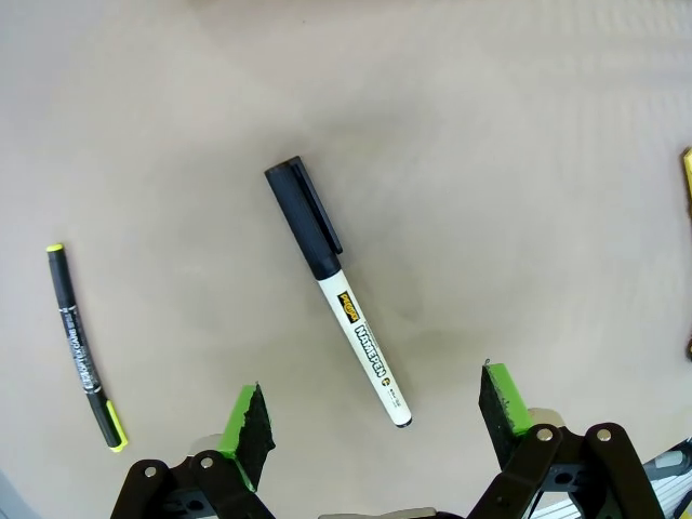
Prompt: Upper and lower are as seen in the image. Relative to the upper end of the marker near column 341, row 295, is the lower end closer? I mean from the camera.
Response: No.

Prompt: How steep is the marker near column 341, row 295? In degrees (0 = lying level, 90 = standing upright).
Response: 1 degree.

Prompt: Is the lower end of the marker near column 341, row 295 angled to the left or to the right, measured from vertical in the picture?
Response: To the right.

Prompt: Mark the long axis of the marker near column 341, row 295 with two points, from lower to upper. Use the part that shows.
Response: column 403, row 427 and column 280, row 163

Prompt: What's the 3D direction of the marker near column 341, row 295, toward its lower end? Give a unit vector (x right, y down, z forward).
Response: [0.40, 0.88, 0.25]

